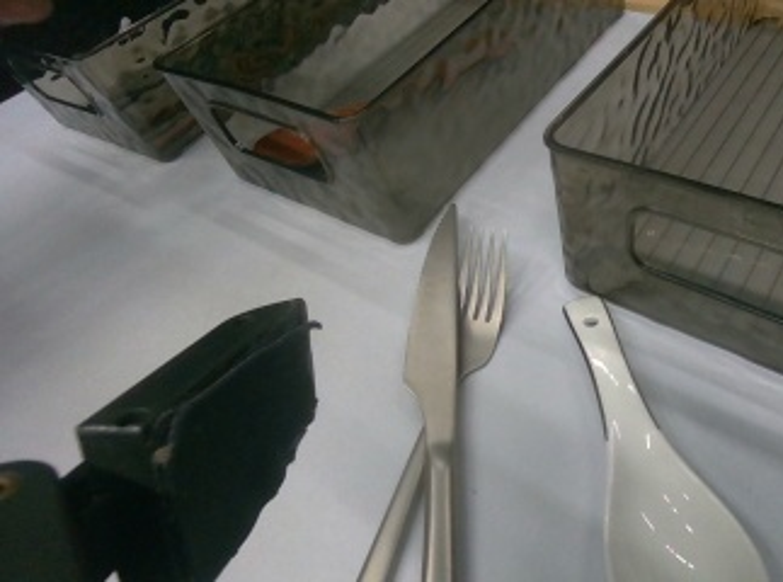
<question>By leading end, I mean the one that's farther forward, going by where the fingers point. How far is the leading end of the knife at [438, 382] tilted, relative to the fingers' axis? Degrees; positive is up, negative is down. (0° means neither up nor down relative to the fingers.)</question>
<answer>36</answer>
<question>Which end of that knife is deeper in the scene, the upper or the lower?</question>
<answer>Upper</answer>
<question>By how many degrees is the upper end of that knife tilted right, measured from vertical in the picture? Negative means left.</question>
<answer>-1</answer>
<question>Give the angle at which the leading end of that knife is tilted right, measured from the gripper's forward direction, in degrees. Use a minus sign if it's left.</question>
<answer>-6</answer>
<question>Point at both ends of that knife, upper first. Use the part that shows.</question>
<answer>[436, 204] and [440, 579]</answer>
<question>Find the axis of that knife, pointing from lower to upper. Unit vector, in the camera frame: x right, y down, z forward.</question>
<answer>(0.04, -0.81, 0.58)</answer>
